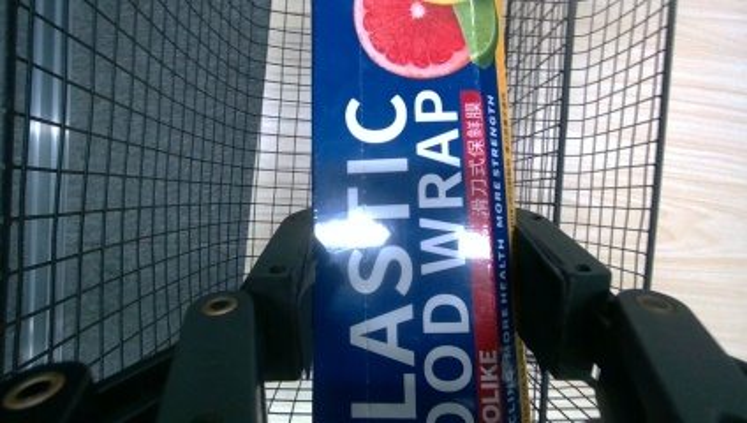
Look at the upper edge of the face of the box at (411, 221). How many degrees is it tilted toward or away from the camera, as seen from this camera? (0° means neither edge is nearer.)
away from the camera by 5°
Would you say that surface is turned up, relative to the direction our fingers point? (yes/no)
yes
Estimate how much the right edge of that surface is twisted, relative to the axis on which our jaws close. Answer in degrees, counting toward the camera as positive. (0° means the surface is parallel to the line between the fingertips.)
4
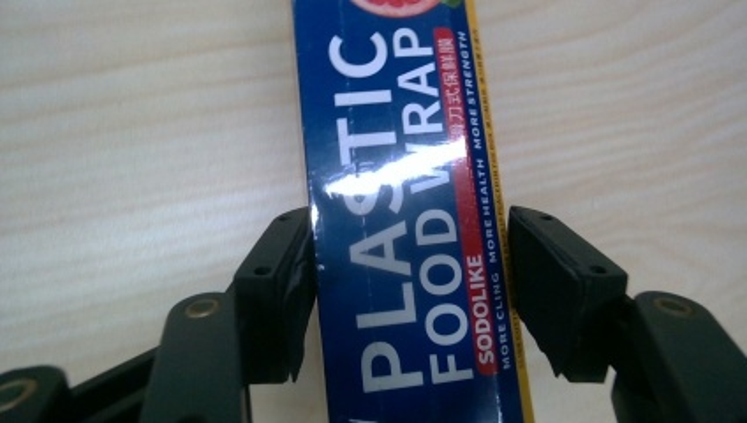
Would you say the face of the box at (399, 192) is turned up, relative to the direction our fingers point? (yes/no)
yes
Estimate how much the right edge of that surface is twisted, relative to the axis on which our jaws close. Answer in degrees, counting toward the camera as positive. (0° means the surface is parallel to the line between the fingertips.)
-4
